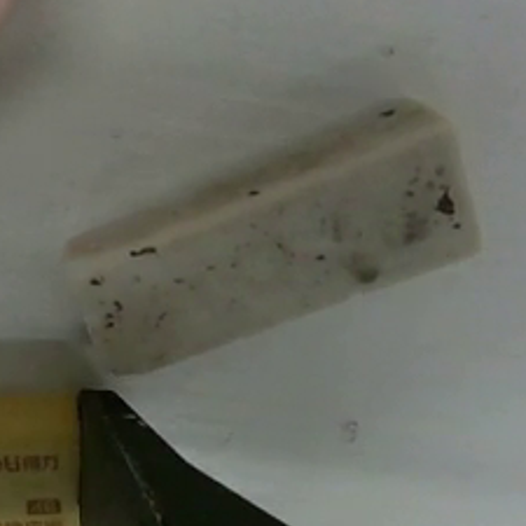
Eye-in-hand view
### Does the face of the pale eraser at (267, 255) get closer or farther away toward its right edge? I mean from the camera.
Farther away

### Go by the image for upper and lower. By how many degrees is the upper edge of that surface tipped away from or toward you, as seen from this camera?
24° toward

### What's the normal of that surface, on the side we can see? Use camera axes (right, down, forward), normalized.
[0.23, 0.40, -0.89]

